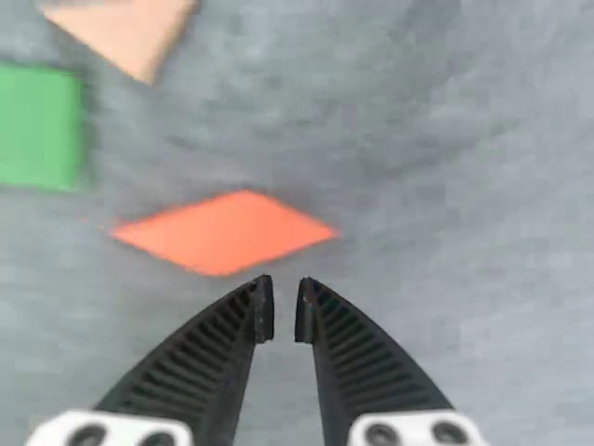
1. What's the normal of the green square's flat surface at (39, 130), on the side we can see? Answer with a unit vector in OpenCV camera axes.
(0.16, 0.18, -0.97)
